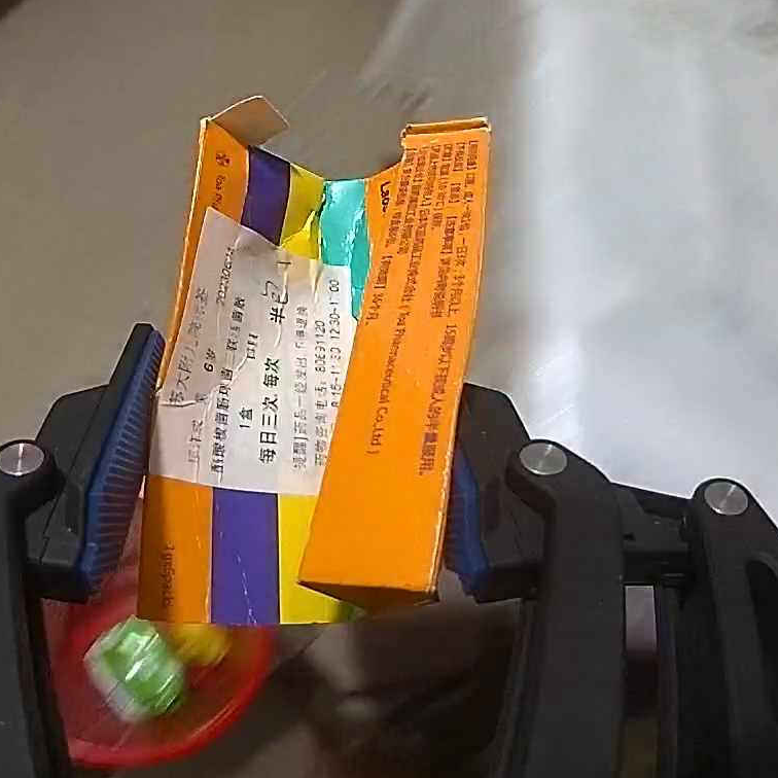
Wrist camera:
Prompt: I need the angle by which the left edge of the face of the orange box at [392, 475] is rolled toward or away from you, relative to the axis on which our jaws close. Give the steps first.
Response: Normal (right, down, forward): [-0.44, -0.49, -0.75]
Line between the fingertips: [0.98, -0.03, 0.18]
Result: Away from me by 34°.

